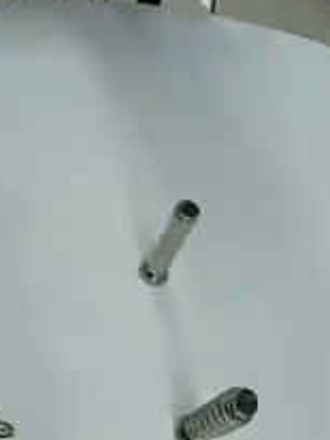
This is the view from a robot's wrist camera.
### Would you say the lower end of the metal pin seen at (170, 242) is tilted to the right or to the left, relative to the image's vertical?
left

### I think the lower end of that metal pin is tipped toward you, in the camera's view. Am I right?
no

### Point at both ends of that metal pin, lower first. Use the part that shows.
(147, 283) and (192, 201)

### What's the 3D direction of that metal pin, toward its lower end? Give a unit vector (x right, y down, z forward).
[-0.30, 0.59, 0.75]

